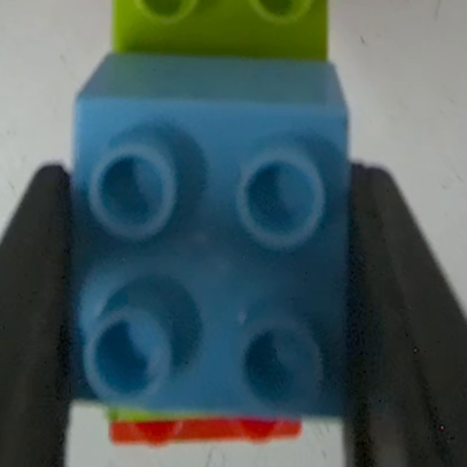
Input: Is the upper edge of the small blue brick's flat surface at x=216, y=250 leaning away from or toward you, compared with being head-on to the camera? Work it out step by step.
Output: Normal (right, down, forward): (0.04, 0.40, -0.92)
Result: toward me
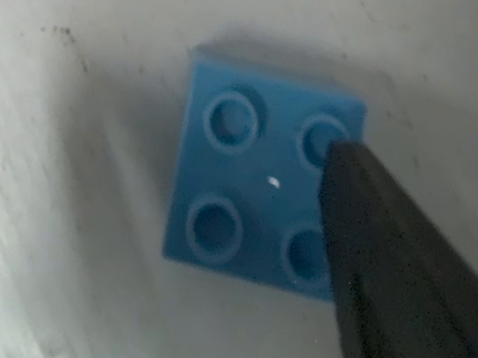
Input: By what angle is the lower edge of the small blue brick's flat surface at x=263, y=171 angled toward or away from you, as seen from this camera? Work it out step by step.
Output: Normal (right, down, forward): (0.07, 0.22, -0.97)
Result: away from me by 12 degrees
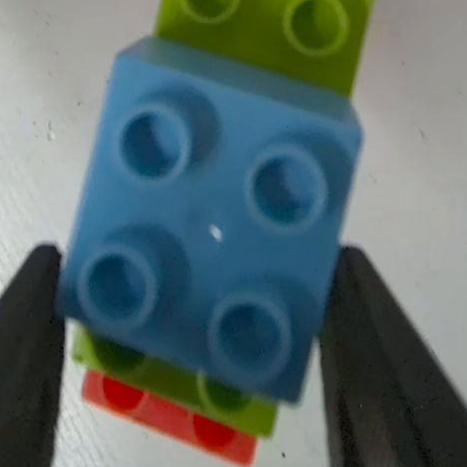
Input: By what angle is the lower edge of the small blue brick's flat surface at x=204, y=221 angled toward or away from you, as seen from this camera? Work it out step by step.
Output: Normal (right, down, forward): (0.00, 0.40, -0.92)
Result: away from me by 23 degrees
